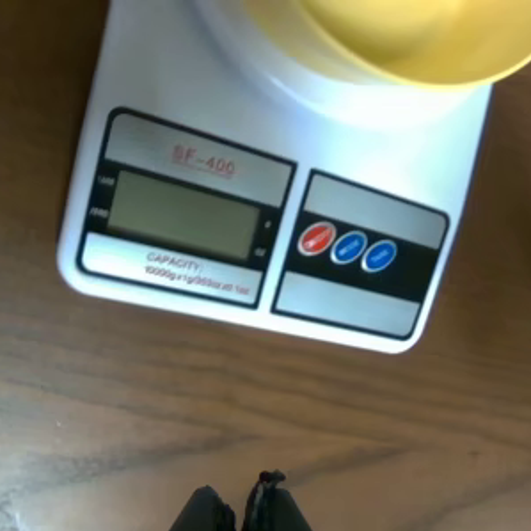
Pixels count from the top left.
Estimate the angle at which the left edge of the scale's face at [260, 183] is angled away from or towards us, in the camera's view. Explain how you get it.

Normal (right, down, forward): (0.37, 0.15, -0.91)
Result: 21° towards

